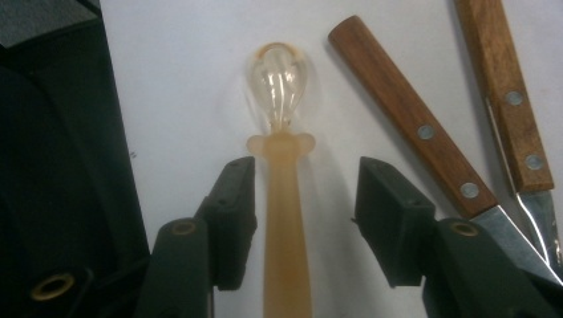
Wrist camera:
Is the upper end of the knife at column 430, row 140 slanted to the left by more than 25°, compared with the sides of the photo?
Yes.

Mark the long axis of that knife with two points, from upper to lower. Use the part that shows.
column 338, row 24 and column 546, row 289

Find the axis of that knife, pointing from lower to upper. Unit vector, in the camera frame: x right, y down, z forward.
(-0.53, -0.82, 0.21)

